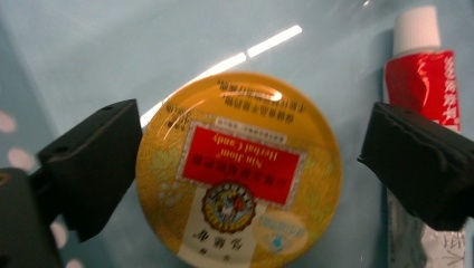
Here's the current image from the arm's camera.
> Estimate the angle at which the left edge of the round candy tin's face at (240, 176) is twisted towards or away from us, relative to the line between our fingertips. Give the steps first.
Normal (right, down, forward): [0.00, 0.00, -1.00]
Line between the fingertips: [1.00, 0.00, 0.00]
Result: 0 deg
